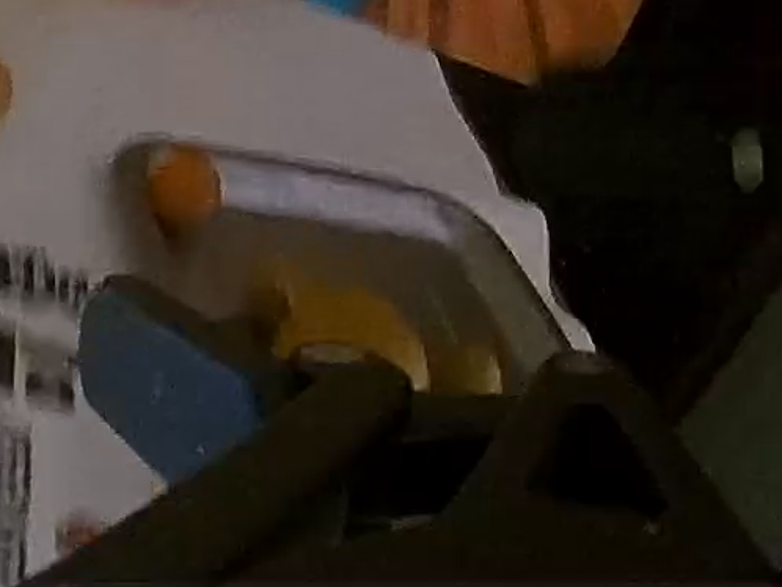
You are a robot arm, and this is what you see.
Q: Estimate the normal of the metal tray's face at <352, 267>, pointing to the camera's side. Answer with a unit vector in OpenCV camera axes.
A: x=0.46, y=-0.75, z=-0.48
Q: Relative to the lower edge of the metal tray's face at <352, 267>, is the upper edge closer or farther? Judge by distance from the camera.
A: Farther.
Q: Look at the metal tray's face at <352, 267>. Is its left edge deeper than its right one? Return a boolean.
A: False
